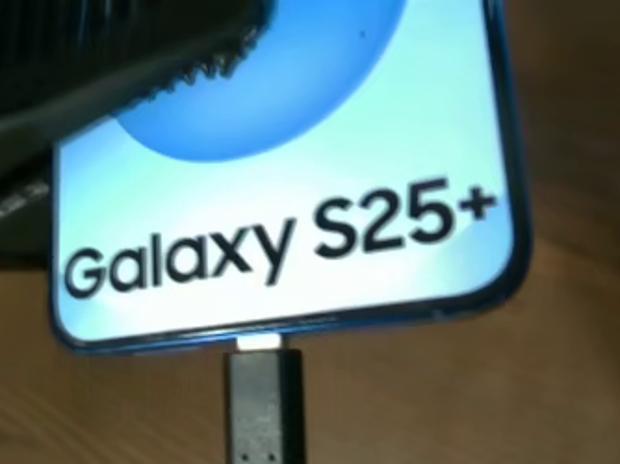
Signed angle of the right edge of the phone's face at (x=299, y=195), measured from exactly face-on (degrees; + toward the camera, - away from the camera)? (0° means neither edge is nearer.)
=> 17
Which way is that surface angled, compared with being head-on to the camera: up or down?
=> up
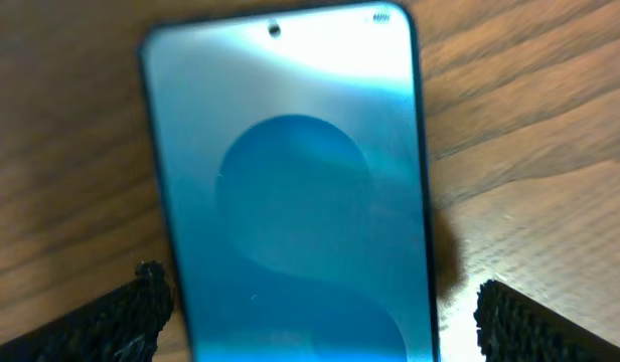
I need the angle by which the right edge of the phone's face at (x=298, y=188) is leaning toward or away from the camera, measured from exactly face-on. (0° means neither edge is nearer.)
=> toward the camera by 3°
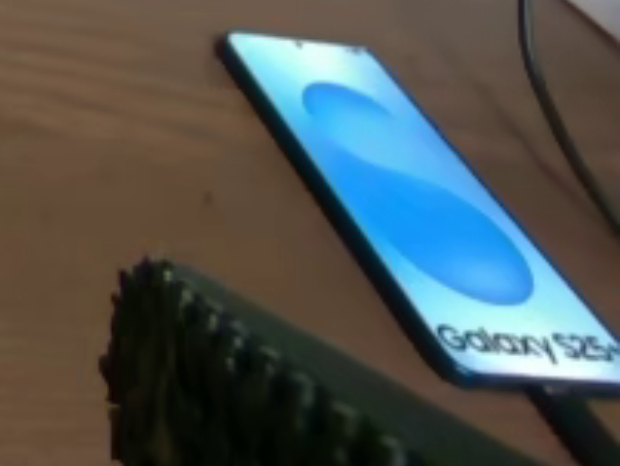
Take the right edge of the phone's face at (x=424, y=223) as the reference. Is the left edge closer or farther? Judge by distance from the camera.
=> closer
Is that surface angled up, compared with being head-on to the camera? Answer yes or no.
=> yes
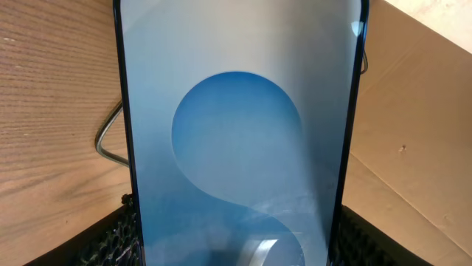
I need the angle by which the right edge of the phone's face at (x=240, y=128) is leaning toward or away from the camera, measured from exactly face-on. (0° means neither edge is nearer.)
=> away from the camera by 1°
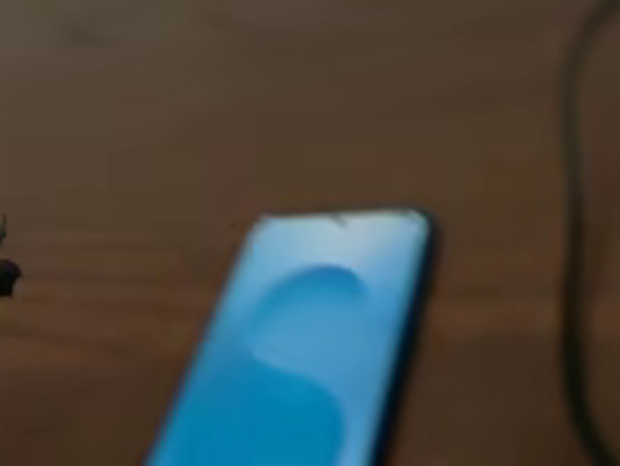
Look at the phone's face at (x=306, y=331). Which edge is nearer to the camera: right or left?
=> the right edge
